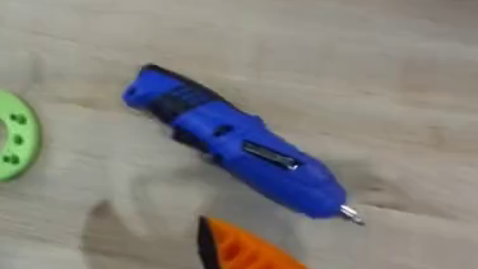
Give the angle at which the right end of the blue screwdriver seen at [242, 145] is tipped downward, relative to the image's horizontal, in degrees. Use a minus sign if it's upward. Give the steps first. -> Ends: right [363, 224]; left [135, 75]
Result: 33
